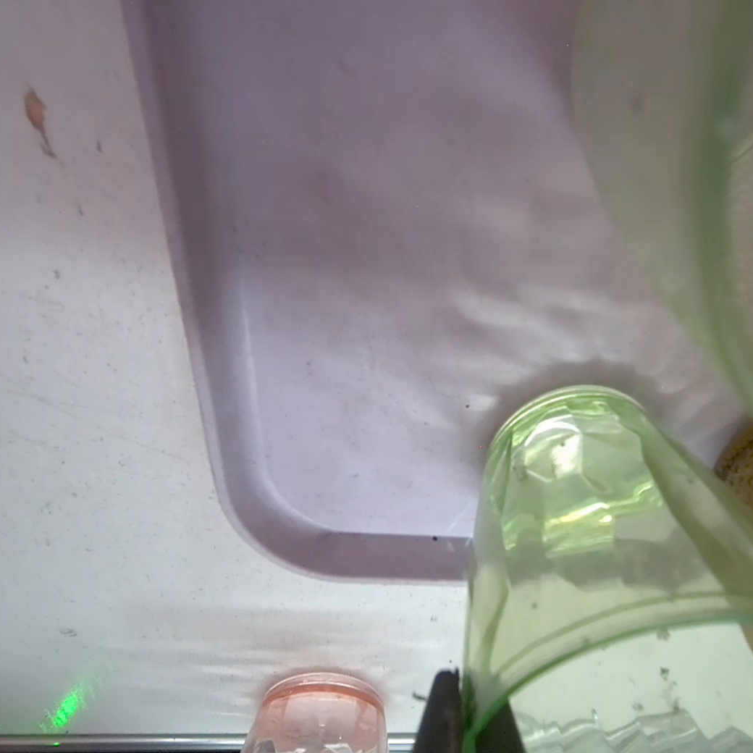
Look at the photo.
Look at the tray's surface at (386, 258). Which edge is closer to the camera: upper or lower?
Upper
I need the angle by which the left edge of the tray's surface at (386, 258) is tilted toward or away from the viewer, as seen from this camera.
3 degrees away
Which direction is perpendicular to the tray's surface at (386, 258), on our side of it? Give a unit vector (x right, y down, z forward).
[-0.07, 0.50, -0.87]
